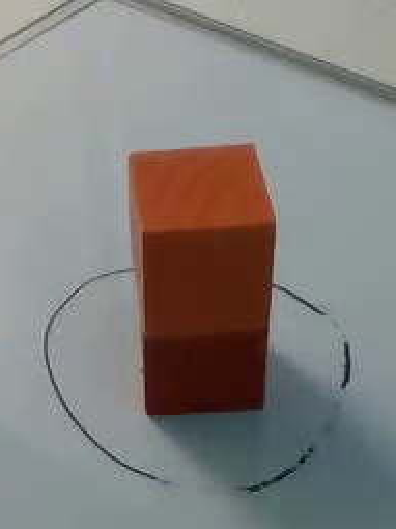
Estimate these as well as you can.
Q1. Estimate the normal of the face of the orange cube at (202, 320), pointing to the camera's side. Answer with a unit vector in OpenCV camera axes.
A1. (0.10, 0.66, -0.74)

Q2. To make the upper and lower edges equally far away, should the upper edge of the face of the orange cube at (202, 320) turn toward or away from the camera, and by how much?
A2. Turn it 44 degrees away from the camera.

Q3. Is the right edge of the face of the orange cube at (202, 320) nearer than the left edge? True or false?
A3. False.

